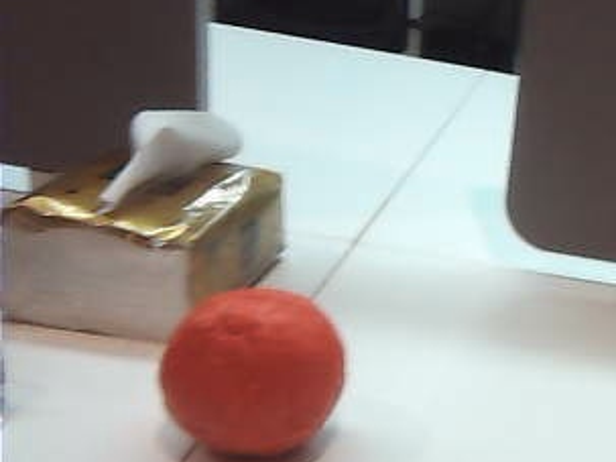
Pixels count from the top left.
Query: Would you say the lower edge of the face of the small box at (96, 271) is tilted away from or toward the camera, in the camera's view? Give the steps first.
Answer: Normal (right, down, forward): (-0.29, 0.32, -0.90)
Result: away
